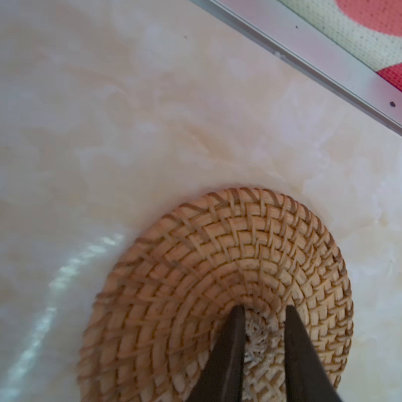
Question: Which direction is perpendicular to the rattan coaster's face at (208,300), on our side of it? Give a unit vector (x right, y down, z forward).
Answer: [0.13, 0.04, -0.99]

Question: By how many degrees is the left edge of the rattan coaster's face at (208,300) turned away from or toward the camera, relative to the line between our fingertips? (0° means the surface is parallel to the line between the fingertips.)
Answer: Toward the camera by 22 degrees.

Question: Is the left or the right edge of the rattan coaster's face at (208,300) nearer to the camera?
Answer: The left edge.

